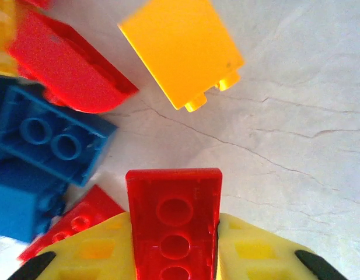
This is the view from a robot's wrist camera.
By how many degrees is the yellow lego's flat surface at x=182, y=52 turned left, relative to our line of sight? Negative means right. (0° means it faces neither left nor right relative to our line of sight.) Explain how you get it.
Normal (right, down, forward): [0.00, 0.29, -0.96]
Result: 0
